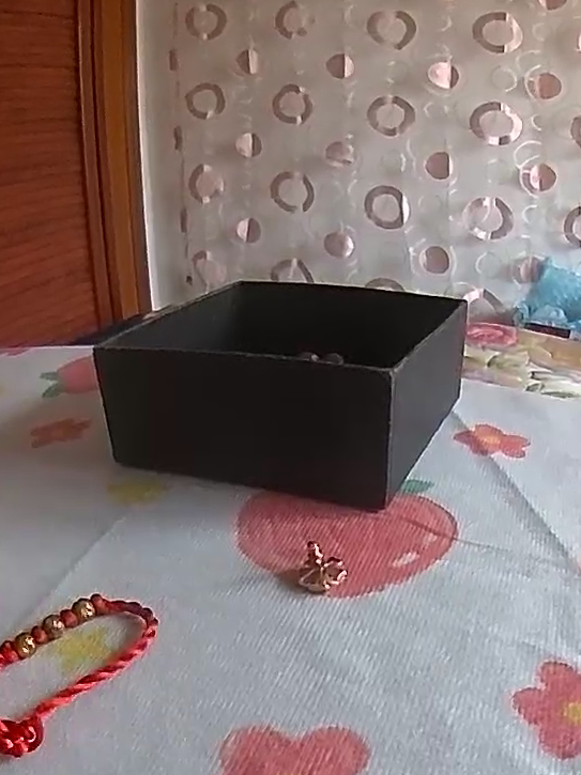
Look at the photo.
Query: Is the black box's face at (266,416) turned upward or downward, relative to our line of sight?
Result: Down.
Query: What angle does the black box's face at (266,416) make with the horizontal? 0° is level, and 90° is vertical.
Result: 90°.
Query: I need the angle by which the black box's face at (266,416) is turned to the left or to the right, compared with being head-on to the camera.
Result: Left by 29°.
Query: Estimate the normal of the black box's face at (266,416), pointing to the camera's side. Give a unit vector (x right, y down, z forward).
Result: x=-0.42, y=0.34, z=-0.84
